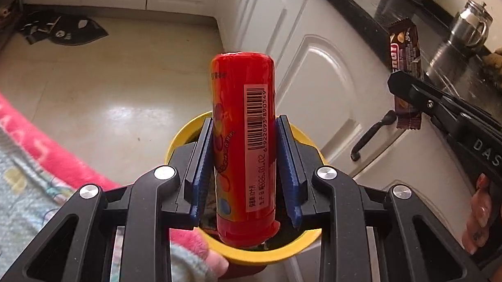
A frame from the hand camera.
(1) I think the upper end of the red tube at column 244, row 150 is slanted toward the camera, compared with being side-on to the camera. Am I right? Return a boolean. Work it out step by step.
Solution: Ends: upper column 242, row 52; lower column 246, row 247
Axis, lower to upper (right, down, forward): [-0.02, -0.98, -0.18]
Result: True
